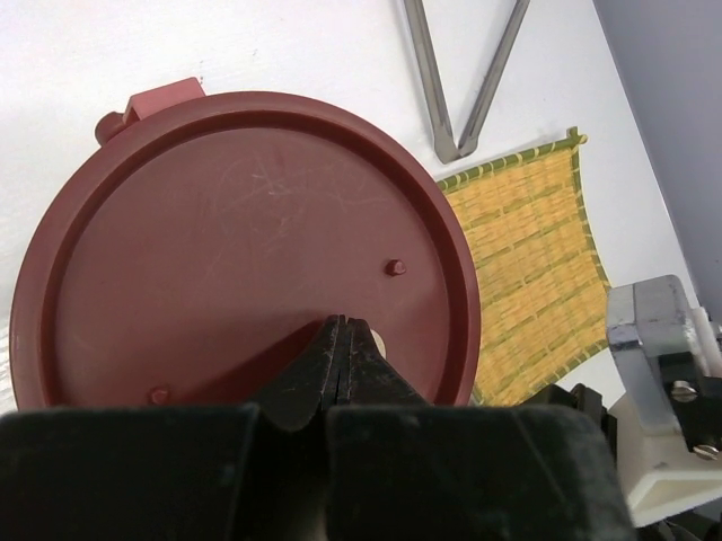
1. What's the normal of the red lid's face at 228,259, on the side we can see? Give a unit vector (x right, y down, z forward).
x=0.42, y=-0.06, z=-0.91
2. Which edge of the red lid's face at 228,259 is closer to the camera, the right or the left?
left
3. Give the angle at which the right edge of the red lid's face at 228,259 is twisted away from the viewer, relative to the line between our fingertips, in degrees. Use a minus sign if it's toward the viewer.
25
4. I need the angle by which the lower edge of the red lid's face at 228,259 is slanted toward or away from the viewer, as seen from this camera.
toward by 5°
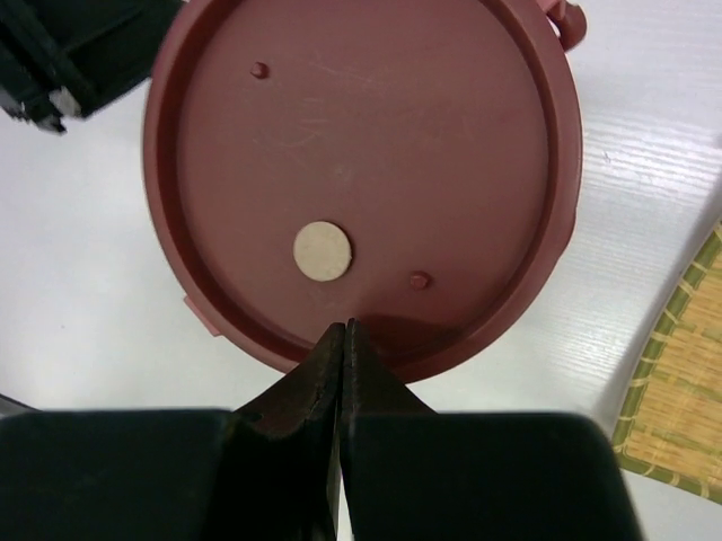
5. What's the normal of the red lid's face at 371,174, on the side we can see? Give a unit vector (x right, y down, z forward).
x=-0.31, y=0.20, z=-0.93
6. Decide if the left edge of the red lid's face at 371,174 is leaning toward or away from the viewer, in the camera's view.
away
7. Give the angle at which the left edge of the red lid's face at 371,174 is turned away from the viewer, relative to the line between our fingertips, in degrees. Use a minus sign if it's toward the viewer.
17
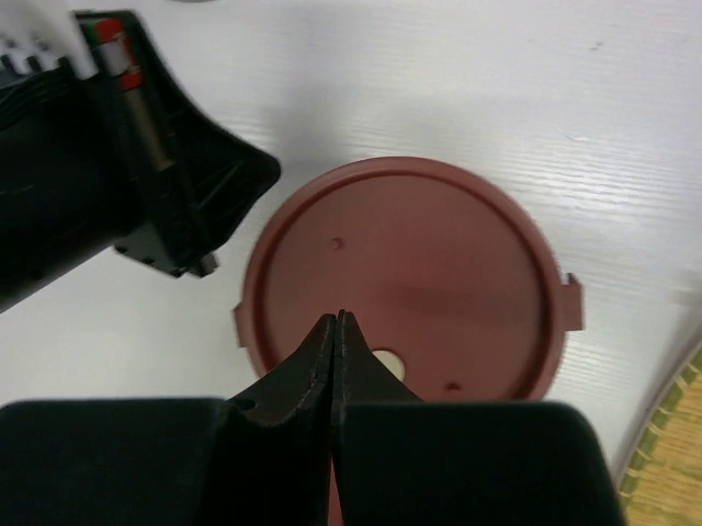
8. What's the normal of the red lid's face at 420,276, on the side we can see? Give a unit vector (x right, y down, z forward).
x=-0.21, y=0.18, z=-0.96
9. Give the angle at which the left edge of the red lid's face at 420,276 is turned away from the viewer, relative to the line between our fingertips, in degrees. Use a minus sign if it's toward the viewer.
11
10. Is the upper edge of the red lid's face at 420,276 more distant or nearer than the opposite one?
nearer
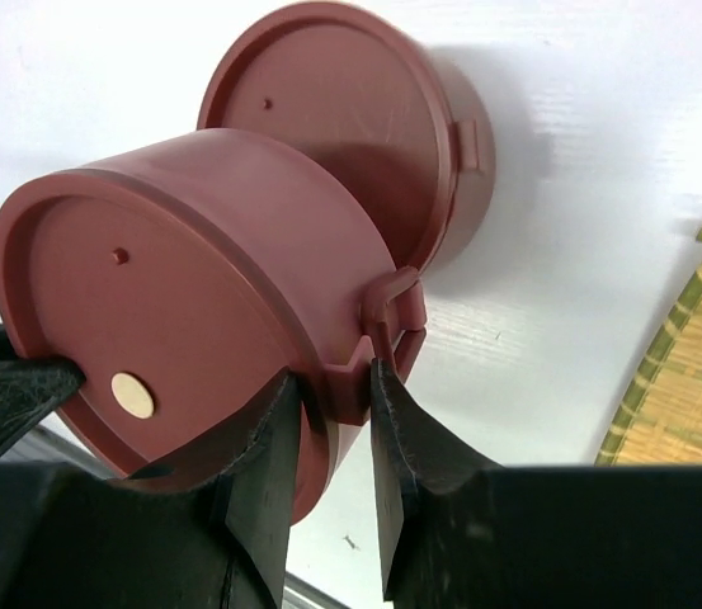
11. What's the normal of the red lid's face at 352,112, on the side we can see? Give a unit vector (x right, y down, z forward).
x=-0.50, y=0.31, z=-0.81
